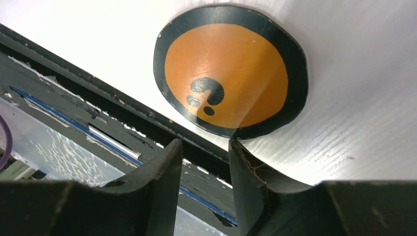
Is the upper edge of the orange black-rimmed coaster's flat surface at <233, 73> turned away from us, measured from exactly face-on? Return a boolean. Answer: False
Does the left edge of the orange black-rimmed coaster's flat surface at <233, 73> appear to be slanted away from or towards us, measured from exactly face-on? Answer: Away
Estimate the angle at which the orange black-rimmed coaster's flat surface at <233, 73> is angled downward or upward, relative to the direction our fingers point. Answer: 6° up
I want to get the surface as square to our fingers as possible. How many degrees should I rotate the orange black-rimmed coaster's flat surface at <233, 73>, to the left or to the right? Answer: Turn it 25° right
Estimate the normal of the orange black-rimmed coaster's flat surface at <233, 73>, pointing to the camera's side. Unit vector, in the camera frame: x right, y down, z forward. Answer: [-0.43, 0.64, -0.64]
